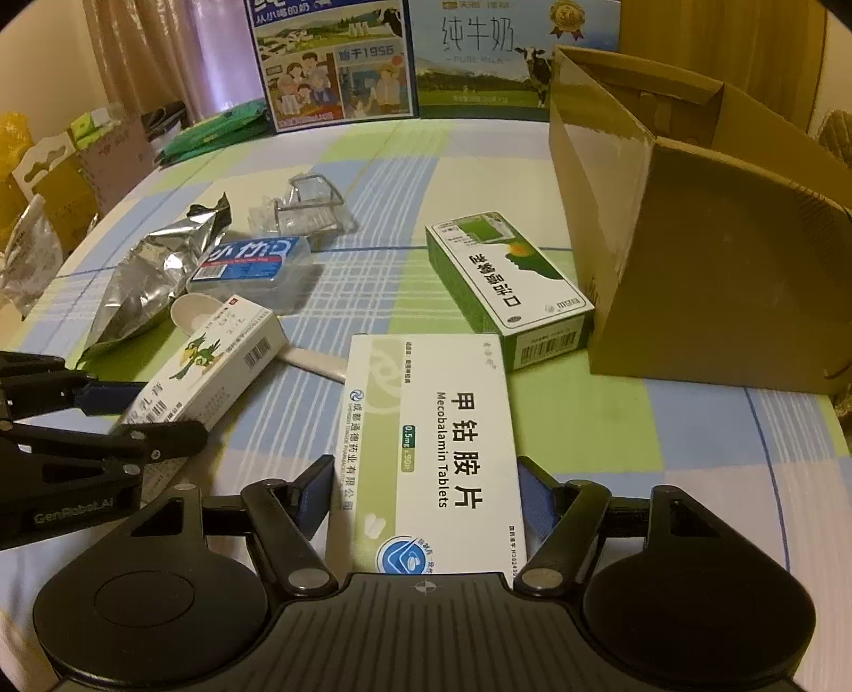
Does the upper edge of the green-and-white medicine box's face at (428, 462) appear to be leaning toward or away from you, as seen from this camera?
away from me
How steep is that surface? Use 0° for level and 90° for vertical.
3 deg
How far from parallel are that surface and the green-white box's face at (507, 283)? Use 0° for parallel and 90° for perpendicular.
4 deg
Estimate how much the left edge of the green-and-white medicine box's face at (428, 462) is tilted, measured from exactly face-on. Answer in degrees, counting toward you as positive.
-1
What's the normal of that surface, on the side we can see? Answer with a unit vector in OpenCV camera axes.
(-0.02, -0.66, -0.75)
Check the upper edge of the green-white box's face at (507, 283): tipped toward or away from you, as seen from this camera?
away from me
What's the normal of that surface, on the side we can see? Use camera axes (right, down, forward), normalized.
(-0.08, -0.67, -0.74)
